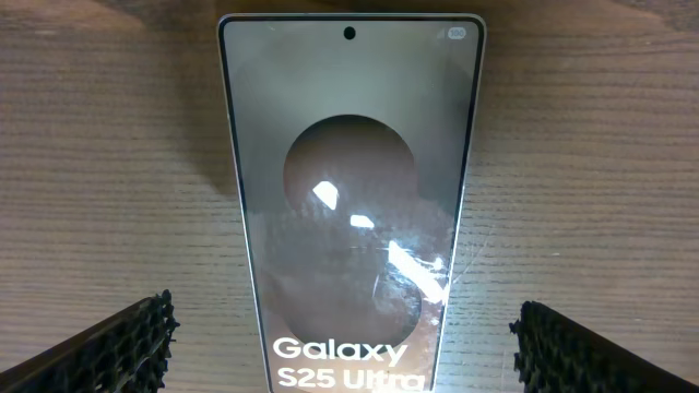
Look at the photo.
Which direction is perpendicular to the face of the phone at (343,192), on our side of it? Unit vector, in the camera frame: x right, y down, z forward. x=-0.02, y=0.42, z=-0.91
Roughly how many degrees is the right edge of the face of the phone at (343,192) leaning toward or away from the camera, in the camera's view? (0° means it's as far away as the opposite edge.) 2° toward
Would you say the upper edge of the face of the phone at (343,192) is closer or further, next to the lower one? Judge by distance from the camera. closer
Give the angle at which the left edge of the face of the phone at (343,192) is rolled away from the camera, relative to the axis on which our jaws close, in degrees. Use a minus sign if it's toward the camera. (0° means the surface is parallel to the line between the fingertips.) 1
